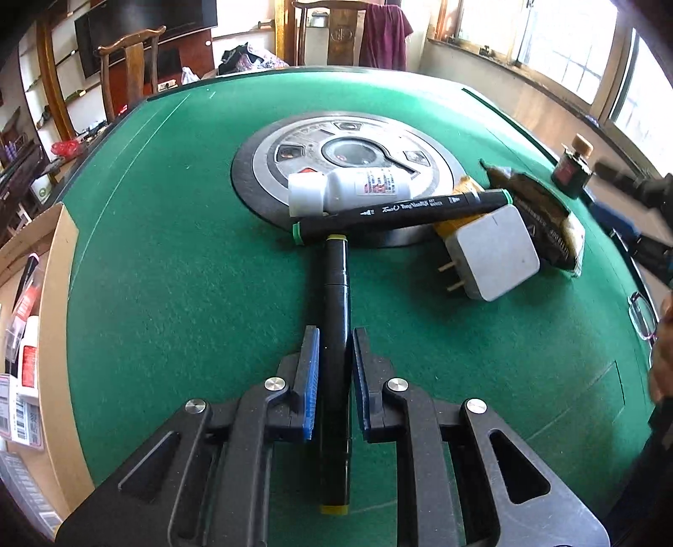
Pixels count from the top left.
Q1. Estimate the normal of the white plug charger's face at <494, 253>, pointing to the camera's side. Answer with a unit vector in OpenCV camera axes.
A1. [-0.10, -0.02, -0.99]

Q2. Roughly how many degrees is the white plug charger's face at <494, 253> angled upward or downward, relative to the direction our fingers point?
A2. upward by 16 degrees

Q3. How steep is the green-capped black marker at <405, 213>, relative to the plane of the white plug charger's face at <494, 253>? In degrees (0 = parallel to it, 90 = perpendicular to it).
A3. 0 degrees

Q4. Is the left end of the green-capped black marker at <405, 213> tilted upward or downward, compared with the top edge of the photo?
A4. downward

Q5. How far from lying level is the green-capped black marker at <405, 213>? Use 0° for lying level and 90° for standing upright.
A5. 13 degrees

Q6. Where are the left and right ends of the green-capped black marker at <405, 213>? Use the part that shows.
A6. <297, 232> and <512, 201>

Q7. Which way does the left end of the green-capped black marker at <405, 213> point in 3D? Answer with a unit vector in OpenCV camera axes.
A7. [-0.98, 0.16, 0.10]

